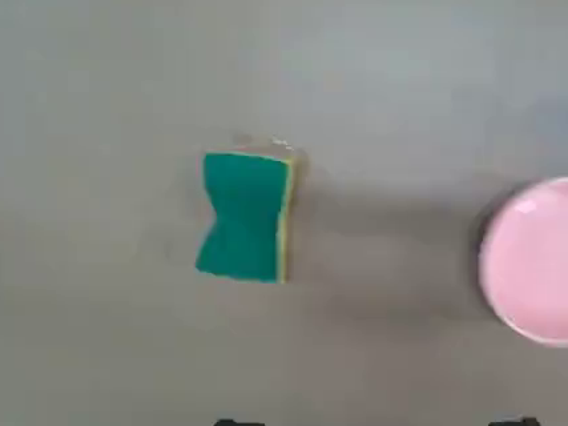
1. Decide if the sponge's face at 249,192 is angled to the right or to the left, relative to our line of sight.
to the left
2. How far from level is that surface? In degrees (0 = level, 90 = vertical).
1 degree
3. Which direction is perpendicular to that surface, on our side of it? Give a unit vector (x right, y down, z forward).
[-0.25, 0.15, -0.96]
